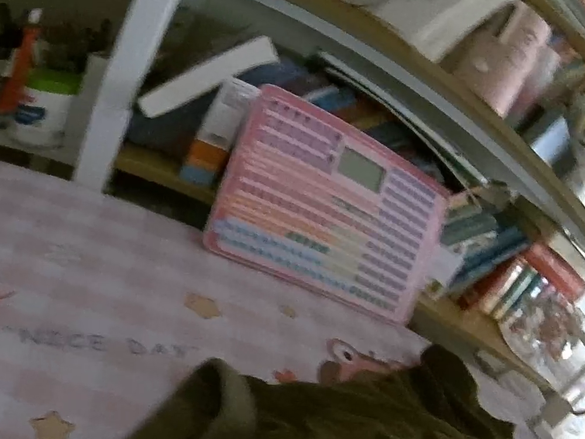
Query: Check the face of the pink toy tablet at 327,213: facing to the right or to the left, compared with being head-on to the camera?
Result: to the right
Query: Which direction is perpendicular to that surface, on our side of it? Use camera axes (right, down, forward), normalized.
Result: (0.41, 0.03, -0.91)
